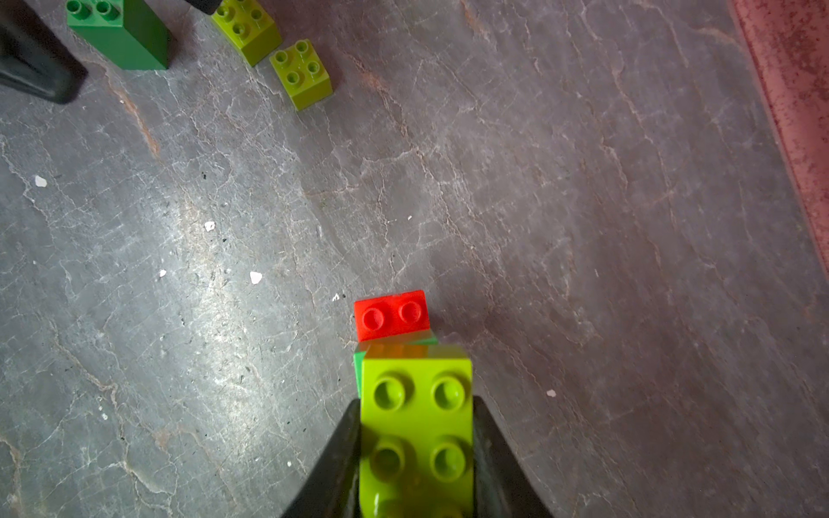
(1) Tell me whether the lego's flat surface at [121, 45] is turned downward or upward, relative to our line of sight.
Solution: Down
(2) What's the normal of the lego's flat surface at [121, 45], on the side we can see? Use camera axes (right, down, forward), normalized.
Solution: (0.07, 1.00, -0.05)
